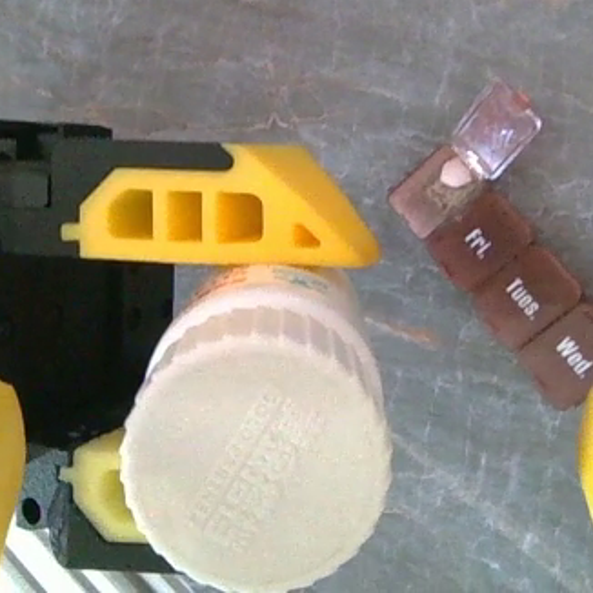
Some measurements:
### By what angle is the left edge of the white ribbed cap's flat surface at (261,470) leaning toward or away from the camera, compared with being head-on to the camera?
7 degrees away

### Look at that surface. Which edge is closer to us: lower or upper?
Upper

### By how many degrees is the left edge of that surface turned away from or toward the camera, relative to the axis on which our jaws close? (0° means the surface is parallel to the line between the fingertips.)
3 degrees away

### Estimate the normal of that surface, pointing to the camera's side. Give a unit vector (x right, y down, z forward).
(-0.06, 0.25, -0.97)

